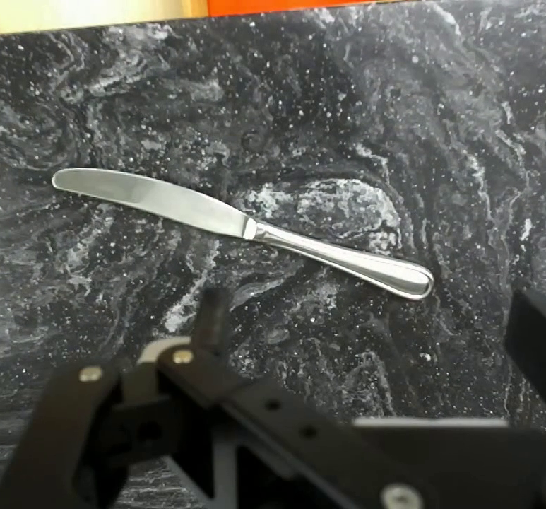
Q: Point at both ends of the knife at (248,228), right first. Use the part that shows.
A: (432,289) and (56,165)
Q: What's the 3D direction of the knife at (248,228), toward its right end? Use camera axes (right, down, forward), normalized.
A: x=0.95, y=0.31, z=0.08
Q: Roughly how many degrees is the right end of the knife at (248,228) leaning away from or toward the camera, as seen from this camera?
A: 1° away.
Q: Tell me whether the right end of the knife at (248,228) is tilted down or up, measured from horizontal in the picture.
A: Down.
